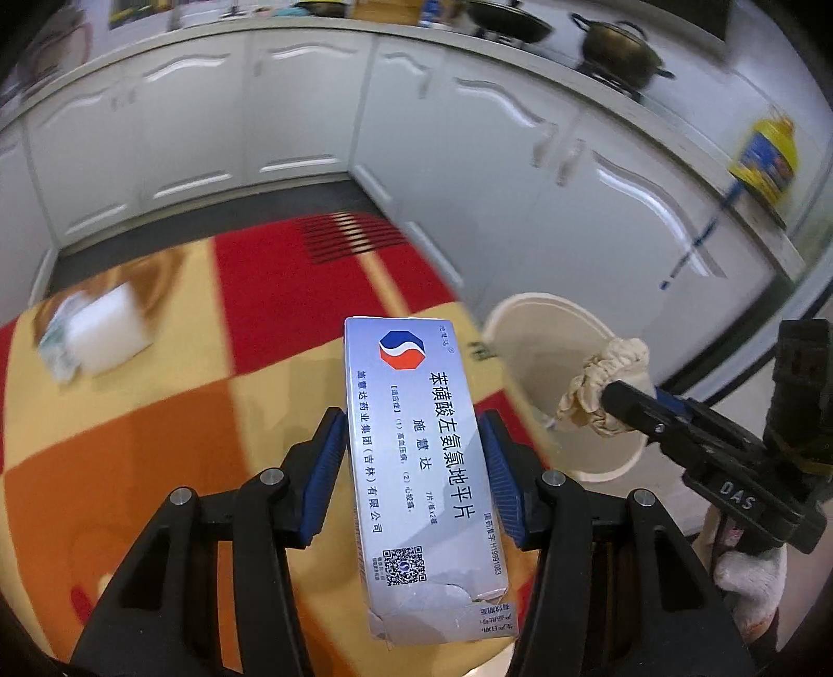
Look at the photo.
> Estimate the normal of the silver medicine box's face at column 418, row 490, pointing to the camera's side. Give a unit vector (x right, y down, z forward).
[0.19, -0.58, -0.79]
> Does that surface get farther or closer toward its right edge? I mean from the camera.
Farther
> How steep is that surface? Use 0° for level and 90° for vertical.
4 degrees
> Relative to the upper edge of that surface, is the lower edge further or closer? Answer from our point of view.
Closer
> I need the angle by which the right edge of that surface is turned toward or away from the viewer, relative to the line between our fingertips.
9 degrees away from the viewer
